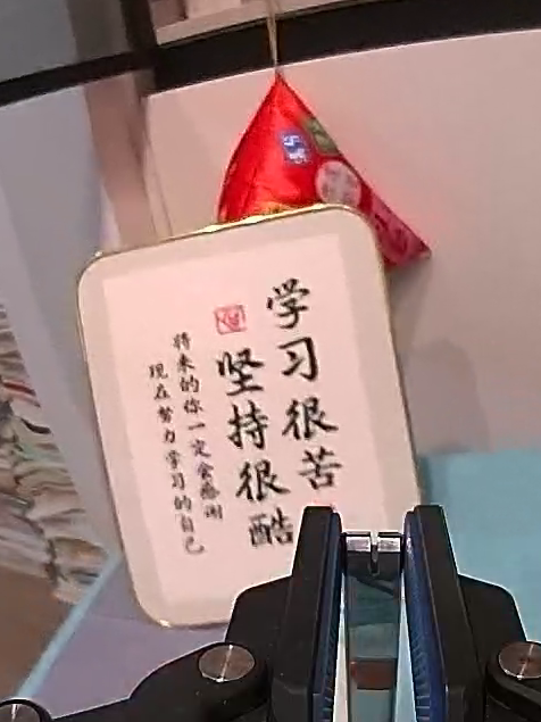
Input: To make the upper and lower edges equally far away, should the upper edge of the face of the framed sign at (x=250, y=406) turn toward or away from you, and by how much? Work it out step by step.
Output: Normal (right, down, forward): (-0.16, 0.01, -0.99)
Result: turn it away from me by 4°
